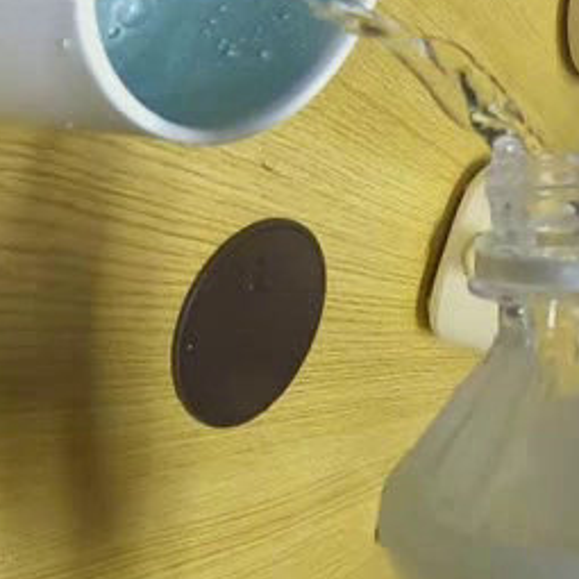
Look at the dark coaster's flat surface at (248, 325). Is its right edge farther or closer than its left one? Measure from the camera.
farther

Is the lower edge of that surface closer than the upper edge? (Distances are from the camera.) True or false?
false

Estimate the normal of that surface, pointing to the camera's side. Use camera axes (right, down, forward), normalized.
(0.78, 0.20, -0.60)

